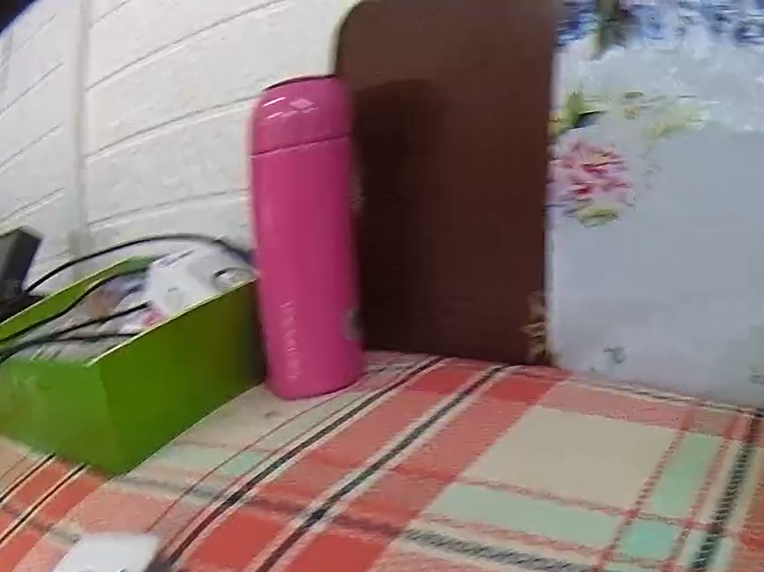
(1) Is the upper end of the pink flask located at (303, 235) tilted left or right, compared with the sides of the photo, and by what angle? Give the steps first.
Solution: Ends: upper (304, 78); lower (318, 394)
Result: 2° left
